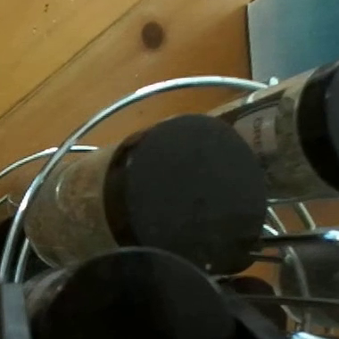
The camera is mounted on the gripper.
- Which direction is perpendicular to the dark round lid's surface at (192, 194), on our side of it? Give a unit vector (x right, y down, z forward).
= (0.44, -0.13, -0.89)
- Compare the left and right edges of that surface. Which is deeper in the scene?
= right
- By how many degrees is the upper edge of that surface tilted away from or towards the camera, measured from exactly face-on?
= 6 degrees away
